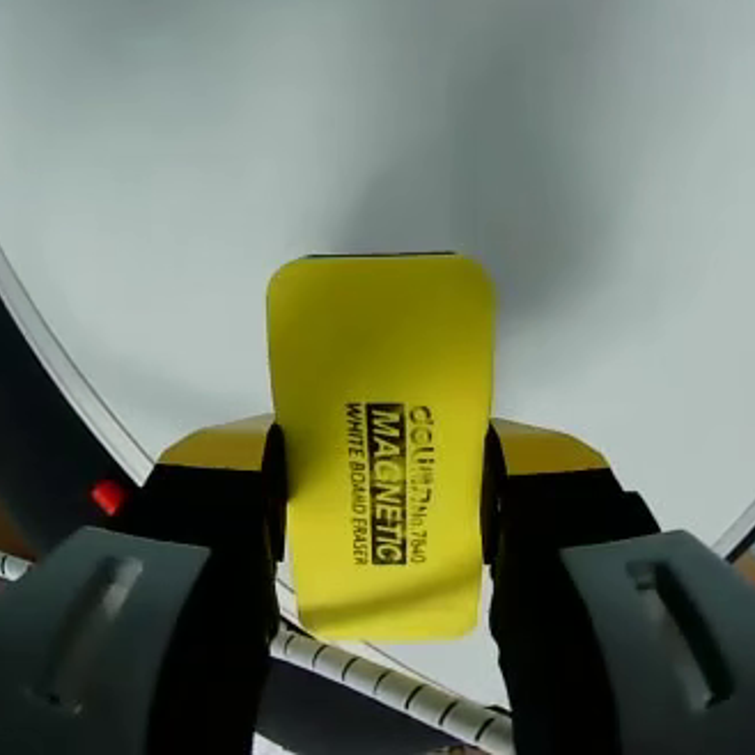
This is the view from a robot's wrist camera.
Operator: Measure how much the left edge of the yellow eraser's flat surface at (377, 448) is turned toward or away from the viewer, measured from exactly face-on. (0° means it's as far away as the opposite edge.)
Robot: 1 deg away from the viewer
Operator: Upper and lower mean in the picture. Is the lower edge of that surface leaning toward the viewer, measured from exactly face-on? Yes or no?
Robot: no
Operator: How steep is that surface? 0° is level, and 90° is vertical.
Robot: 3 deg
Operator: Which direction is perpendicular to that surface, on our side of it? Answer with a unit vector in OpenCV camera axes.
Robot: (-0.02, 0.23, -0.97)
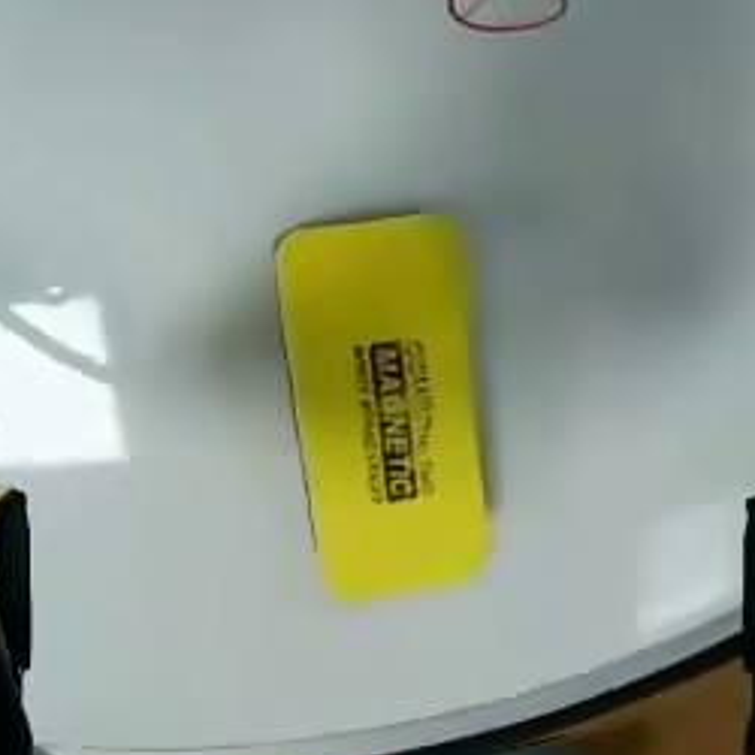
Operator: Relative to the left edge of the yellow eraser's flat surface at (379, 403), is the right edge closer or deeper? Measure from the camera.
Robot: deeper
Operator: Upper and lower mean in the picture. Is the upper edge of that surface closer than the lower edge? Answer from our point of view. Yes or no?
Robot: yes
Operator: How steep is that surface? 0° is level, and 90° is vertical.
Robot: 2 deg
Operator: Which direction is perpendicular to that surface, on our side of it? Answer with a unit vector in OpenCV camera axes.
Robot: (0.14, 0.21, -0.97)
